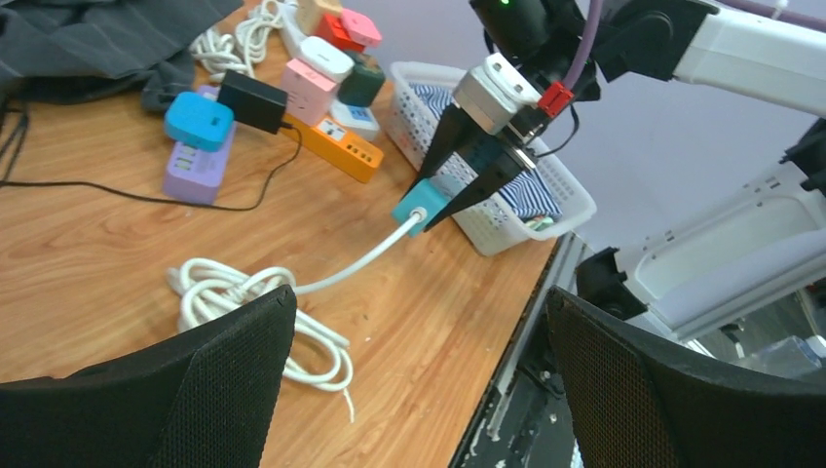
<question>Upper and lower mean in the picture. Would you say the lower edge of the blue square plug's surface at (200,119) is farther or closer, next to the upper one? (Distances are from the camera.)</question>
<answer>closer</answer>
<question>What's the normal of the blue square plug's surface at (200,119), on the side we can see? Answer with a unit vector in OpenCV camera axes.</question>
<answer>x=0.55, y=-0.56, z=-0.61</answer>
